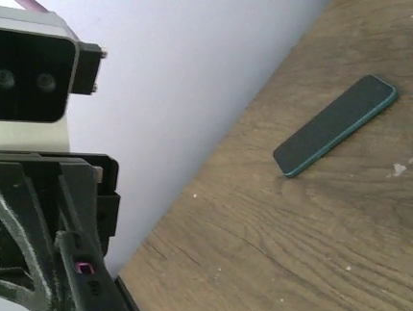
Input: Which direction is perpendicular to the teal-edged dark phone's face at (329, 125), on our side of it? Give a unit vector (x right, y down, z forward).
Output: (-0.67, -0.59, -0.45)
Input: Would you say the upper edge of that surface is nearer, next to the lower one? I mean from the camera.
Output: No.
